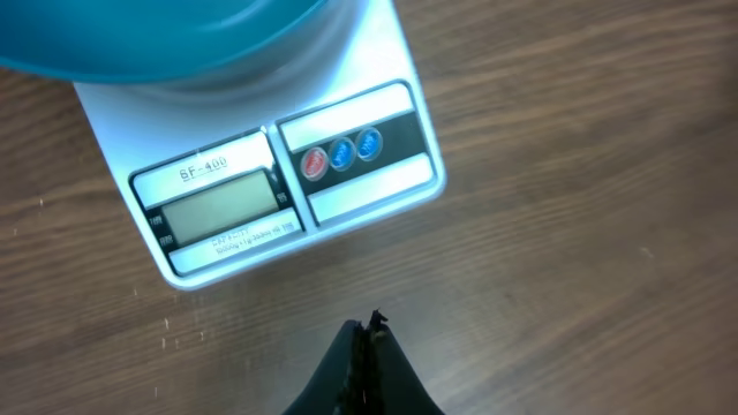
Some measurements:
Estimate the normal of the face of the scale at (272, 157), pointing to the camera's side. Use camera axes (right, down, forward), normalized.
(0.16, 0.17, -0.97)
